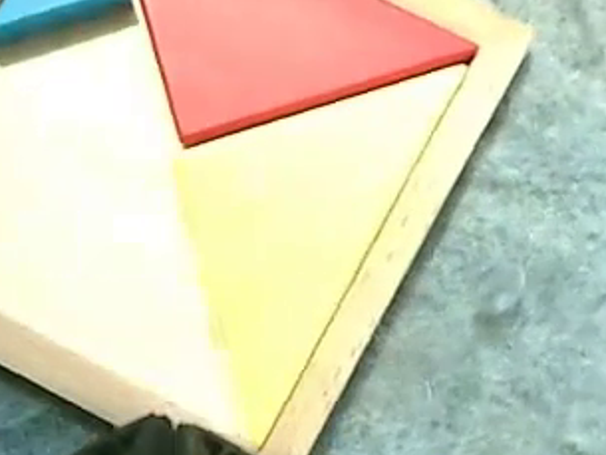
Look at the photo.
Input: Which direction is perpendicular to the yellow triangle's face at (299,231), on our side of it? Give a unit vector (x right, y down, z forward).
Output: [0.02, -0.14, -0.99]
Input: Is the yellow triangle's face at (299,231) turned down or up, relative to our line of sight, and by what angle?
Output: 8° up
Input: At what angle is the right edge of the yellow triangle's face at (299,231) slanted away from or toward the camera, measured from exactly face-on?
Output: 1° away
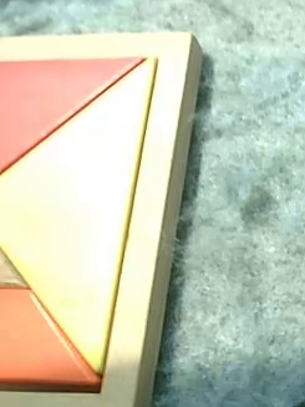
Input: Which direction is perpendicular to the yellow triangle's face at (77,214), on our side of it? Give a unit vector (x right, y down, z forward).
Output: [-0.44, -0.38, -0.81]
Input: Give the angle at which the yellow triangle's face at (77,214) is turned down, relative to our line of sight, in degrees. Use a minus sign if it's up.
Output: -25
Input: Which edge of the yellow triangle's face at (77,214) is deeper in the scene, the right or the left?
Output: left
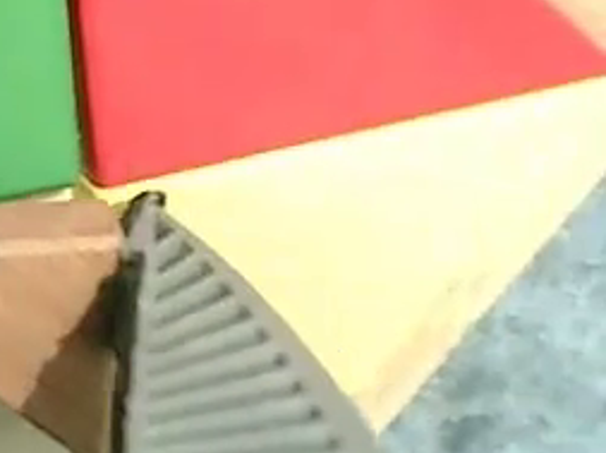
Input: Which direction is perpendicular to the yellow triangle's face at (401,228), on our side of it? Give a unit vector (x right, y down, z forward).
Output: [0.52, 0.39, -0.76]
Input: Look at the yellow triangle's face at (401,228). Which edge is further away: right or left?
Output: right
